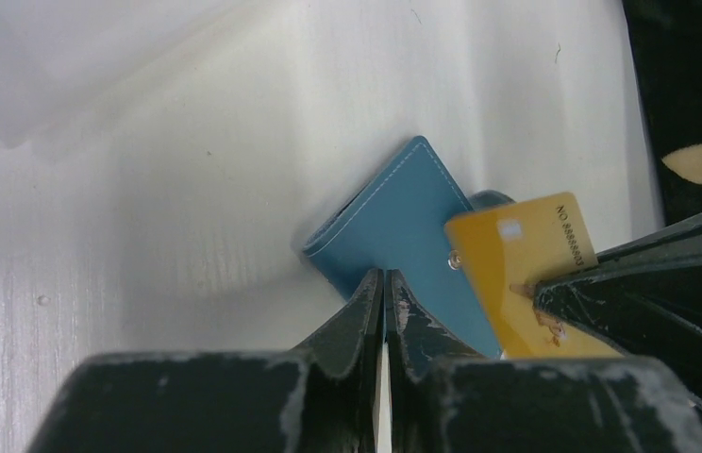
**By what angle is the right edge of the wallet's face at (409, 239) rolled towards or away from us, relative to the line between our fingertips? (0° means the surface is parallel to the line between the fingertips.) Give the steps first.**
Normal (right, down, forward): x=0.49, y=-0.08, z=-0.87
Line between the fingertips: x=1.00, y=-0.01, z=-0.09
Result: 35° away

